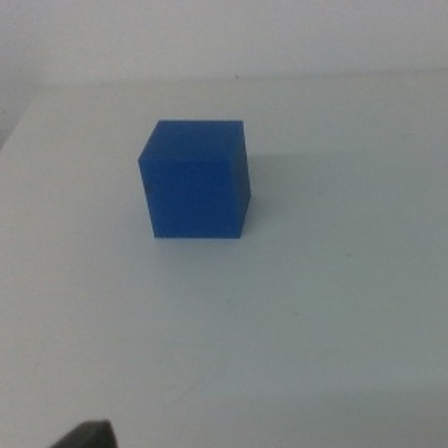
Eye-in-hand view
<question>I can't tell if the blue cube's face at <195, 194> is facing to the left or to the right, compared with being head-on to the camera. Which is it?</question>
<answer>left</answer>
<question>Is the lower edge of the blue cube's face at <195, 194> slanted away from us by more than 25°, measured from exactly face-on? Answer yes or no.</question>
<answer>yes</answer>
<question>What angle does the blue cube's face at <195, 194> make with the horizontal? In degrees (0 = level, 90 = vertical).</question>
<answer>83°</answer>
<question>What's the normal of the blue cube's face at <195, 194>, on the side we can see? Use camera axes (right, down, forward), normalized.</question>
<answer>(-0.12, 0.63, -0.77)</answer>
